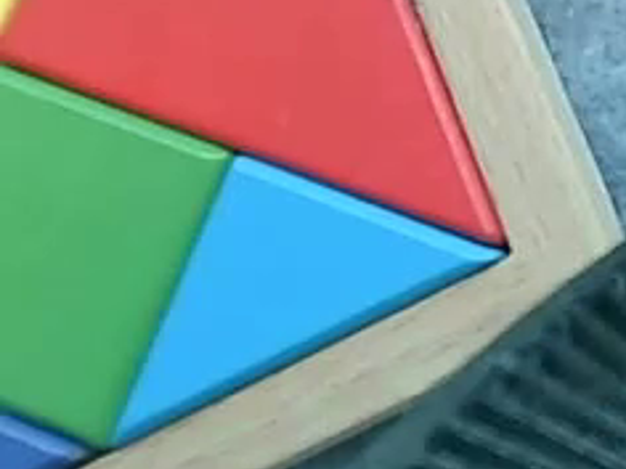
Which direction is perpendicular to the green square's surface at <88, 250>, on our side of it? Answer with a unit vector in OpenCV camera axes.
[-0.46, -0.02, -0.89]

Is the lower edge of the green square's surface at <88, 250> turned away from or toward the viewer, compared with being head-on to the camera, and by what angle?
1° toward the viewer

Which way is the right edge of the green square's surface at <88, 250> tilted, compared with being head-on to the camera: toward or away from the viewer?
Toward the viewer

